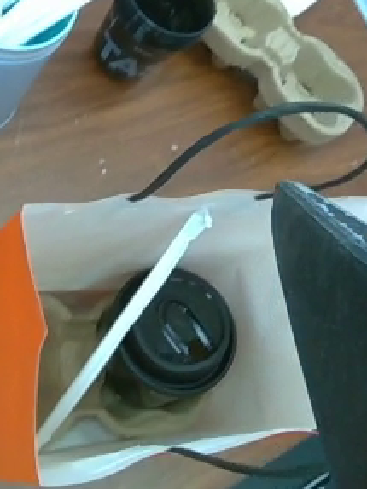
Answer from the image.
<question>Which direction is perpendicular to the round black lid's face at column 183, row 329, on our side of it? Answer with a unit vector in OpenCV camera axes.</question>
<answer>[0.37, -0.41, -0.83]</answer>
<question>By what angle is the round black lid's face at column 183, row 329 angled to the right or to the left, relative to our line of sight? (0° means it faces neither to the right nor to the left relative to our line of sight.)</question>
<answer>23 deg to the right</answer>
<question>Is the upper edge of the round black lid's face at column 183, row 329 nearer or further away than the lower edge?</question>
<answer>further away</answer>
